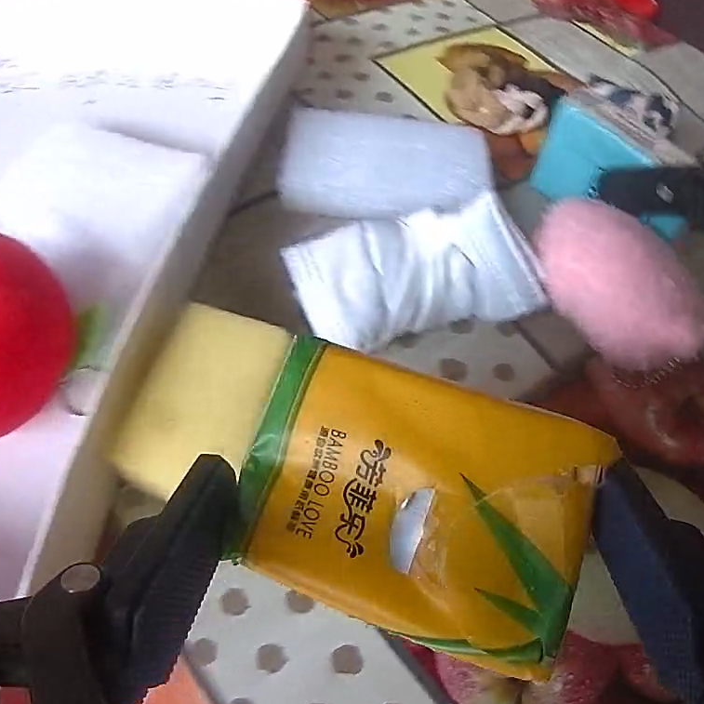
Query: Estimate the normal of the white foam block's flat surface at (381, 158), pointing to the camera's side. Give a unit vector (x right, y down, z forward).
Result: x=0.04, y=-0.43, z=-0.90
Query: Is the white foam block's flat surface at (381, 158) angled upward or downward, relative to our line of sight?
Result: upward
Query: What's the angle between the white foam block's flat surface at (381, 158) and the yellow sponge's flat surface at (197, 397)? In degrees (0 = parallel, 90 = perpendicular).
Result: 5 deg
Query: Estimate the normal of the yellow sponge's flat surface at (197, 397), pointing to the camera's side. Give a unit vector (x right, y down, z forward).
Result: x=0.01, y=-0.49, z=-0.87
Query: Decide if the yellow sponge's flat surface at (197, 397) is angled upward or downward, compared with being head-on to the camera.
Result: upward
